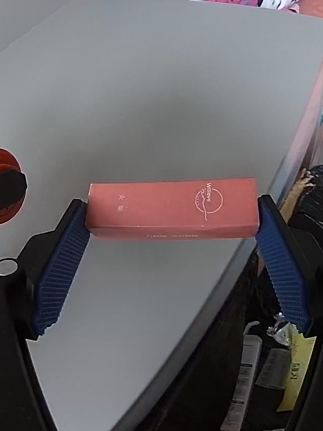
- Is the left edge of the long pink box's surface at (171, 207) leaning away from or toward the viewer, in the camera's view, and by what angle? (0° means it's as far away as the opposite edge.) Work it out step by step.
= Normal (right, down, forward): (-0.16, -0.27, -0.95)
Result: 8 degrees away
